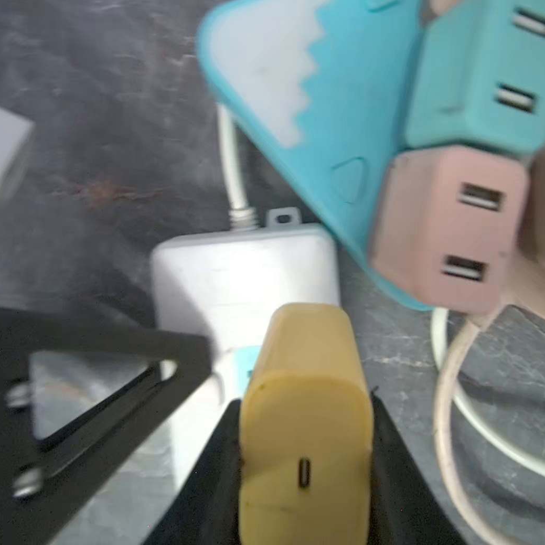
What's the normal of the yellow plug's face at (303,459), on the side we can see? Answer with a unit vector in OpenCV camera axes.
x=-0.10, y=0.18, z=-0.98
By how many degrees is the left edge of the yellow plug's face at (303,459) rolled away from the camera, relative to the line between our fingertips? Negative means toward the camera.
1
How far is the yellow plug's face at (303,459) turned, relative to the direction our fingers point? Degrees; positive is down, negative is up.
-23
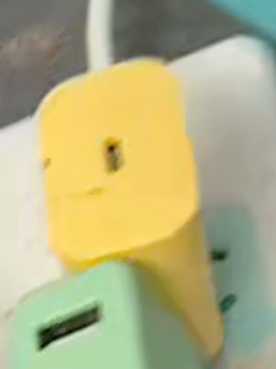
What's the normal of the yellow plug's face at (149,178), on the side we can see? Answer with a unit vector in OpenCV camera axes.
x=-0.19, y=-0.65, z=-0.74
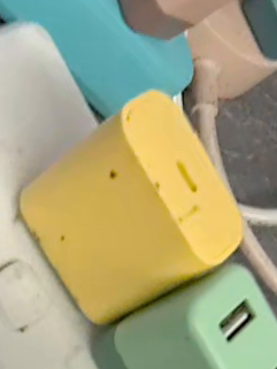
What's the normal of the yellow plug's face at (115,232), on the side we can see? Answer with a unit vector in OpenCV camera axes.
x=-0.50, y=0.31, z=-0.81
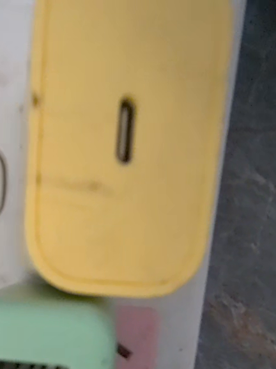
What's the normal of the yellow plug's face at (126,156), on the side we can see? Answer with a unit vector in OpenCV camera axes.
x=0.22, y=-0.22, z=-0.95
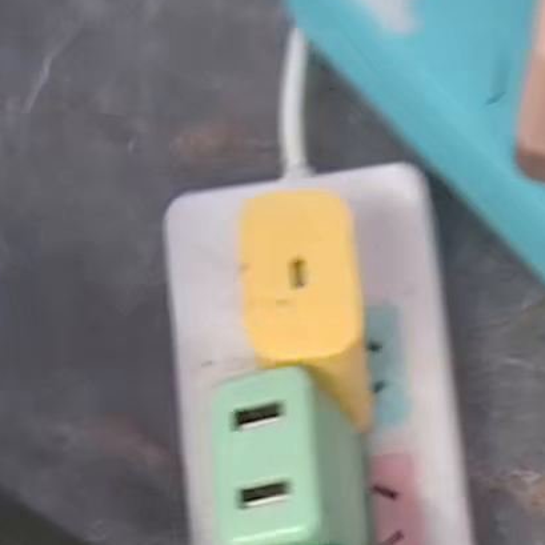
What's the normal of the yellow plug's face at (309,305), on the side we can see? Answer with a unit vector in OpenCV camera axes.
x=-0.19, y=-0.58, z=-0.79
